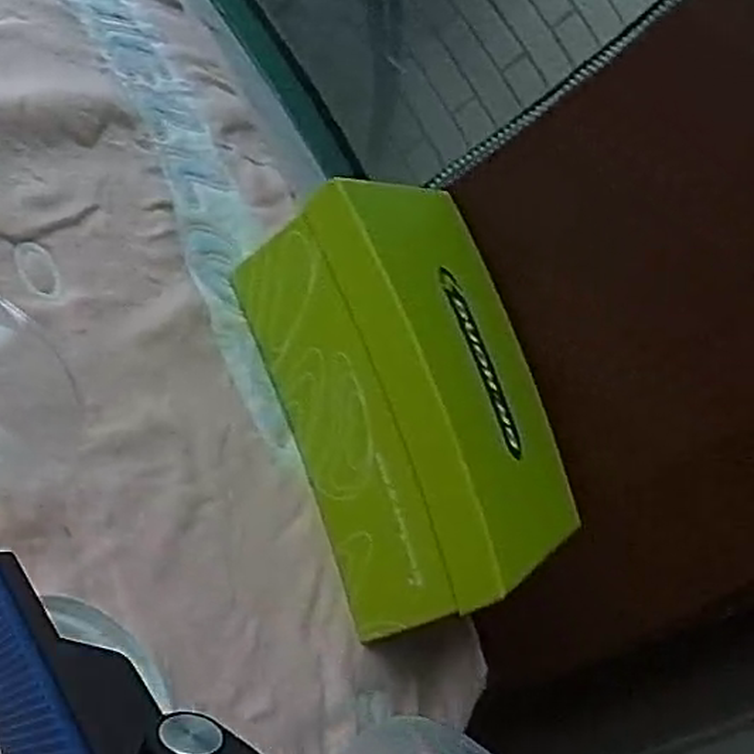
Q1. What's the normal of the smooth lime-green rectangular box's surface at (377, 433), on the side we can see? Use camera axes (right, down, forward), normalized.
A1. x=-0.48, y=0.09, z=-0.87

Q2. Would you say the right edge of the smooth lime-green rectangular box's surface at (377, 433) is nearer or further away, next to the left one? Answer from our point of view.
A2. nearer

